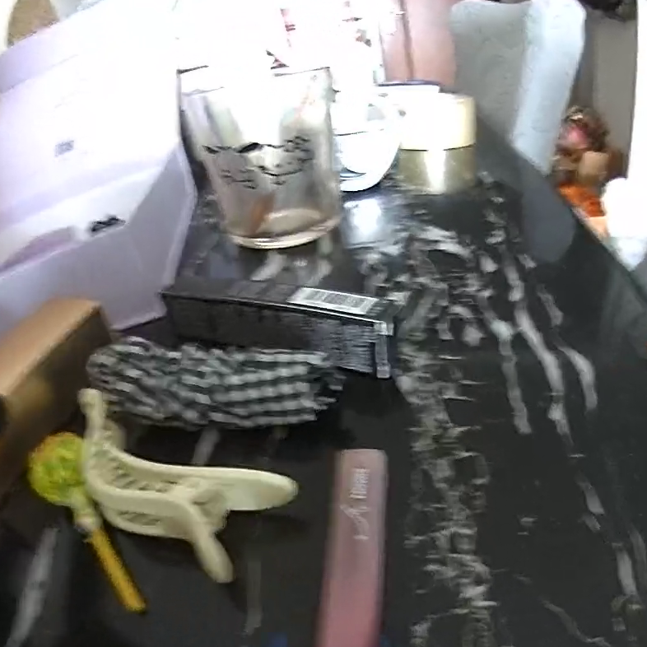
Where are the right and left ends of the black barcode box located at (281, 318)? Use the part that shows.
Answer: (399, 338) and (161, 306)
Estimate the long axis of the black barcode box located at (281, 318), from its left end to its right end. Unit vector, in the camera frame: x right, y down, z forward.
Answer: (0.86, 0.14, -0.49)
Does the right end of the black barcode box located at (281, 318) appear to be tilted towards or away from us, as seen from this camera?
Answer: towards
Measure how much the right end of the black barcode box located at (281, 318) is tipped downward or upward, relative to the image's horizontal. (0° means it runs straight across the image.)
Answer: down by 8 degrees
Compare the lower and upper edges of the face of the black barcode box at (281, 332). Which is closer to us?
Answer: upper
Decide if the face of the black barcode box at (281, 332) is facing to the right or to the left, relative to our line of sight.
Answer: left
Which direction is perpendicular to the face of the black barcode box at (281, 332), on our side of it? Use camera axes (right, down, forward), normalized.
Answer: (-0.50, 0.46, -0.74)
